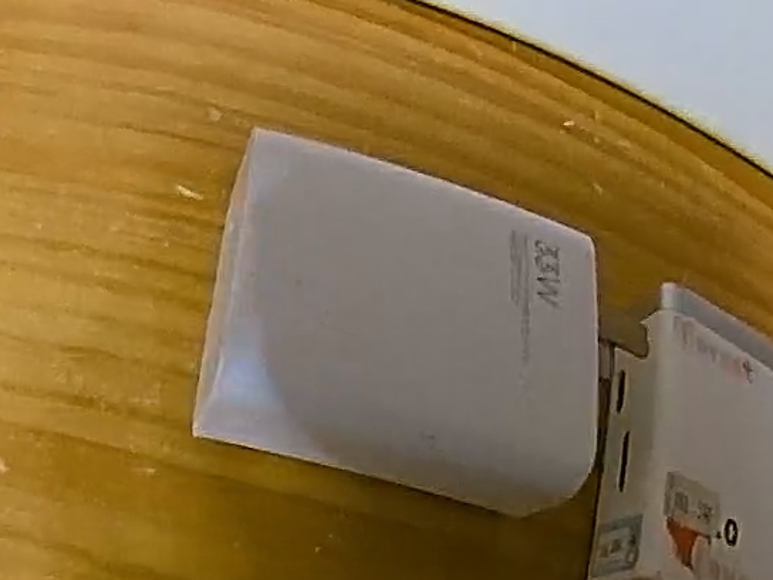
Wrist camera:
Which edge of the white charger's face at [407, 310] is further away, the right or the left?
the right edge
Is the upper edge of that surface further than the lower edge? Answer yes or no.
yes
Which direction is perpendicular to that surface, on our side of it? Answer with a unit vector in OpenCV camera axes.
x=0.34, y=-0.41, z=-0.85
